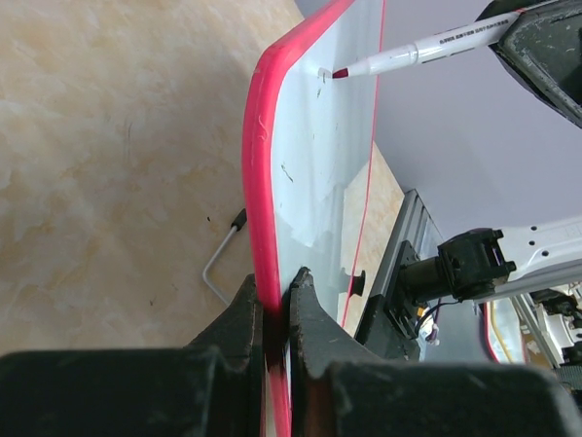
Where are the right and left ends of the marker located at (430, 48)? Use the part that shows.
(555, 9) and (332, 78)

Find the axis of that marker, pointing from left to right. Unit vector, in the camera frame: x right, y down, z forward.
x=0.96, y=-0.29, z=0.04

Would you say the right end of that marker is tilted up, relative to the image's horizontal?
Yes

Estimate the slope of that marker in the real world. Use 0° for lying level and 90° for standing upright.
54°

